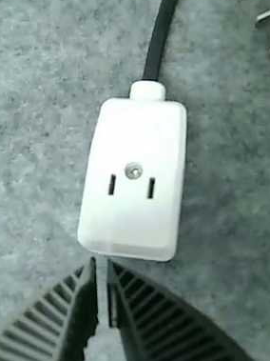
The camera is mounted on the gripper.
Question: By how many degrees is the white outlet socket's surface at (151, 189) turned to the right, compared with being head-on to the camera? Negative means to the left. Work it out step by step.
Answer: Normal (right, down, forward): x=-0.13, y=-0.27, z=-0.96
Result: -5

